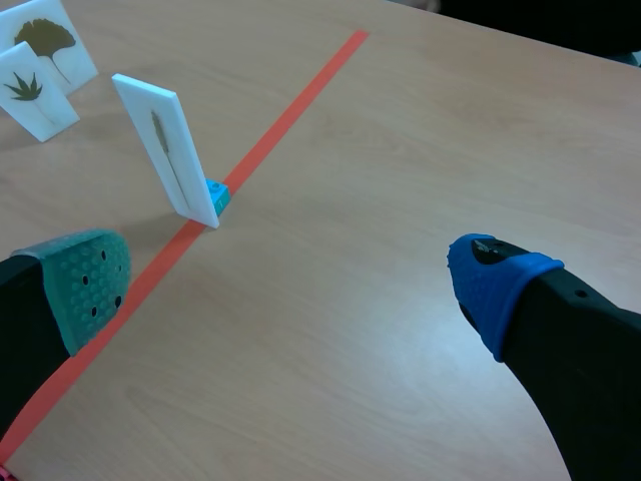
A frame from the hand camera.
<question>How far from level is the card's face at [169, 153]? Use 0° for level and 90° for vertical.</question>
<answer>87°.</answer>
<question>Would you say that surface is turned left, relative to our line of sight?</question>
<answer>Yes.</answer>
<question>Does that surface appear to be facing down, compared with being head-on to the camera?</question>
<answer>Yes.</answer>
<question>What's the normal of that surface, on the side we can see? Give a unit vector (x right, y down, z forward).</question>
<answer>x=-0.40, y=0.76, z=-0.51</answer>
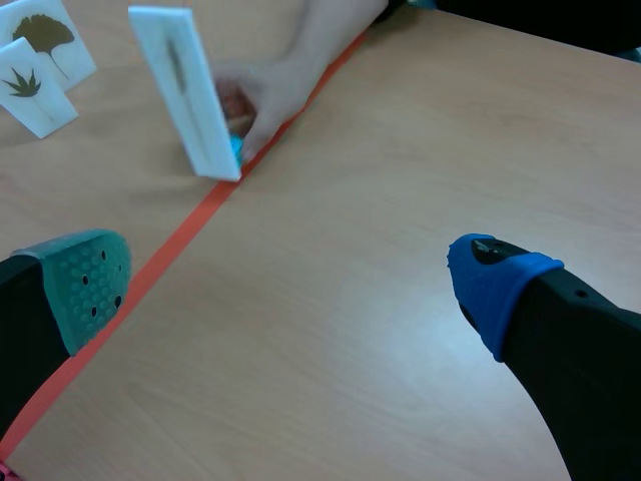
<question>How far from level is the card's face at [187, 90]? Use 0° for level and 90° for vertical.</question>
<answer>82°.</answer>
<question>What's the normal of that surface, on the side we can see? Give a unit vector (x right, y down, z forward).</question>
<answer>x=-0.23, y=0.75, z=-0.61</answer>
